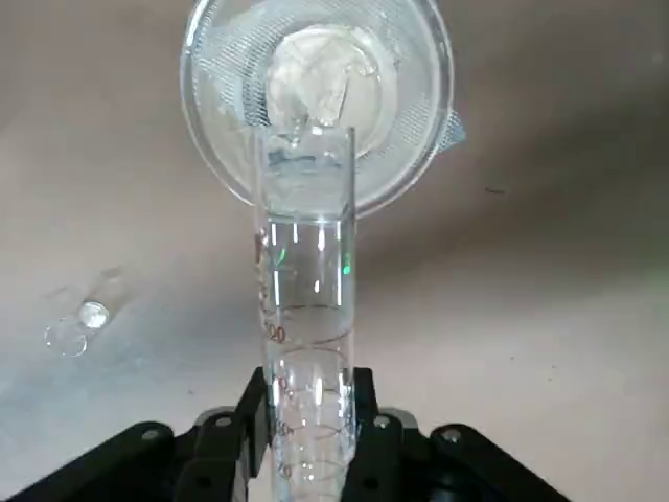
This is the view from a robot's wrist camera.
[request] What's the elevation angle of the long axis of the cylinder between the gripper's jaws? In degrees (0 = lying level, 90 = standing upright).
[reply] 9 degrees
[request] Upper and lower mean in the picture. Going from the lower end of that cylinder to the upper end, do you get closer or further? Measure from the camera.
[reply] closer
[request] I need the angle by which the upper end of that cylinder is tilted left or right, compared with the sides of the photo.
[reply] left by 4 degrees
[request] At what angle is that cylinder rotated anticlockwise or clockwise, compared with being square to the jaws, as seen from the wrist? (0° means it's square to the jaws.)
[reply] anticlockwise by 3 degrees
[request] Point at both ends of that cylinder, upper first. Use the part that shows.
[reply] (292, 125) and (321, 500)
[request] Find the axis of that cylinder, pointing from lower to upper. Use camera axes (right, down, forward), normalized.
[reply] [-0.06, -0.98, -0.17]
